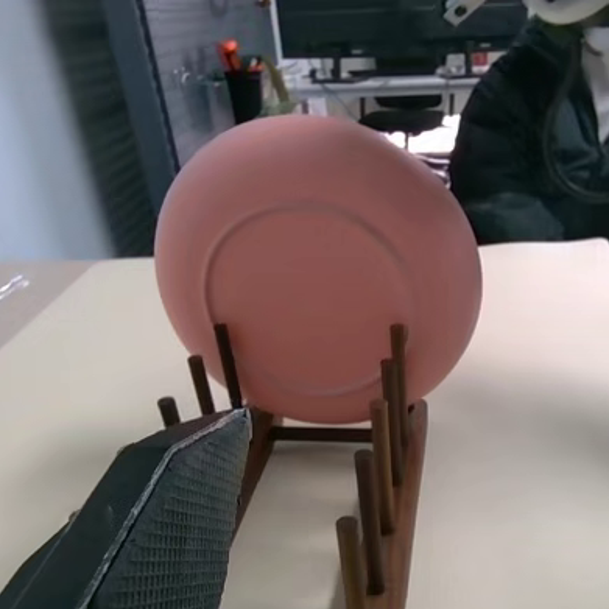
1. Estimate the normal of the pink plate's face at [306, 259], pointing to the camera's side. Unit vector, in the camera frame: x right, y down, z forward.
x=-0.22, y=0.43, z=-0.88
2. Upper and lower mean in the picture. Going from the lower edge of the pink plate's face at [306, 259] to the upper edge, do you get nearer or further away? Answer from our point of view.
Nearer.
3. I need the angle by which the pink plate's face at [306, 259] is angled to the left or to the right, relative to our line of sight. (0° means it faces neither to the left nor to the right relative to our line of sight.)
14 deg to the left.
